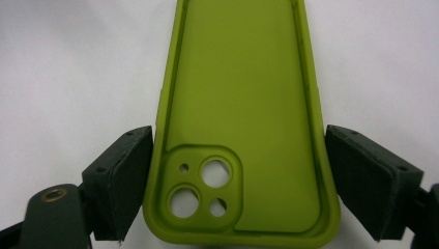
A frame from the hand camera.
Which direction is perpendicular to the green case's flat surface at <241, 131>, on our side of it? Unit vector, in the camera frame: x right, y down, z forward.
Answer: x=0.00, y=-0.40, z=-0.92
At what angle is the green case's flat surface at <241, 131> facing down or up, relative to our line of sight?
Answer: 22° up
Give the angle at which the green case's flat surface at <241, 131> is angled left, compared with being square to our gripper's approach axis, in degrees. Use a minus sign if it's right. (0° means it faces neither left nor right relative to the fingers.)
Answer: 1
